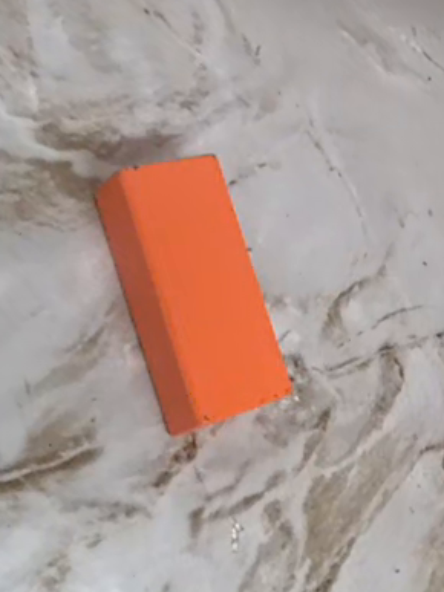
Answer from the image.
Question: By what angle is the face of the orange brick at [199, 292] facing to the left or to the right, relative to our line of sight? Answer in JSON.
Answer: {"direction": "right", "degrees": 30}

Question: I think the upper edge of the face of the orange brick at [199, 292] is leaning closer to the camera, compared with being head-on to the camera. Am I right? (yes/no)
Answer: no

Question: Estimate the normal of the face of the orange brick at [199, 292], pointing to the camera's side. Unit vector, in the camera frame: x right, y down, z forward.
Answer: (0.50, -0.28, -0.82)

